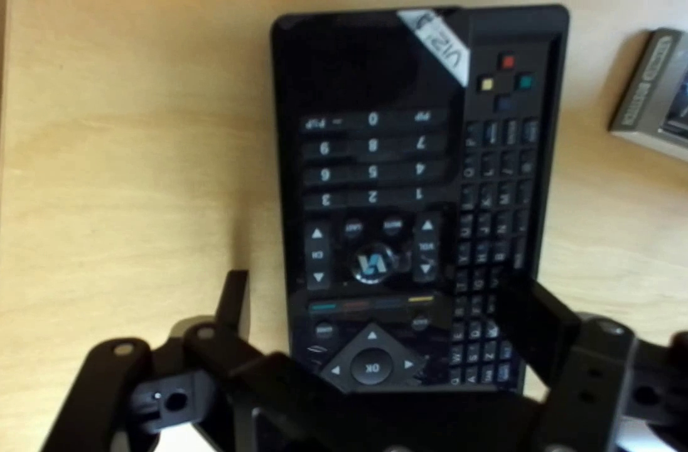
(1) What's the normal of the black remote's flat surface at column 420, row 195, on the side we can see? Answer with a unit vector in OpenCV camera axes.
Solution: x=0.20, y=0.29, z=-0.94
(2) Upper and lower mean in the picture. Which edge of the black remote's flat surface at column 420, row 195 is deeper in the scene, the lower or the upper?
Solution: The lower edge.
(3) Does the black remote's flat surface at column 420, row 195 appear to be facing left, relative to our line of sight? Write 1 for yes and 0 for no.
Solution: 0
